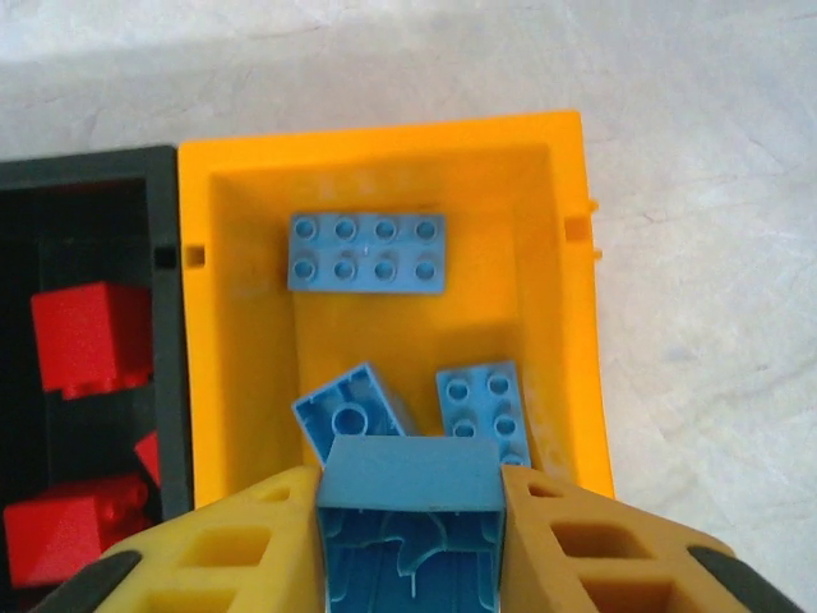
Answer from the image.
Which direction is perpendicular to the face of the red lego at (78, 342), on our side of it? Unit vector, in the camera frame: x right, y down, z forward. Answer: (-0.04, -0.02, -1.00)
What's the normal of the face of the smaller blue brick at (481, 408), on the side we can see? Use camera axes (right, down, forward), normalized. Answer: (-0.12, -0.01, -0.99)
